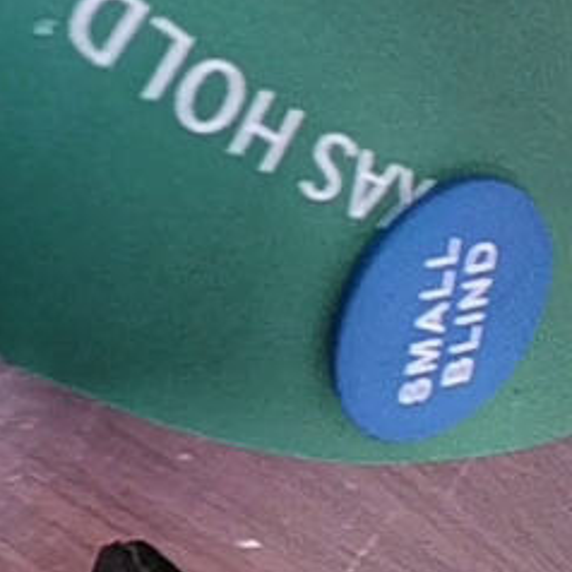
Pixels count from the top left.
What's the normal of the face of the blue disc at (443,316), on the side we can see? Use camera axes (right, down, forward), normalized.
(0.47, 0.40, -0.79)

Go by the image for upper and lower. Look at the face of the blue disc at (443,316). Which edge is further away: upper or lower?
Lower

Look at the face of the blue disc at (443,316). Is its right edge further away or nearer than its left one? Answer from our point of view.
Further away

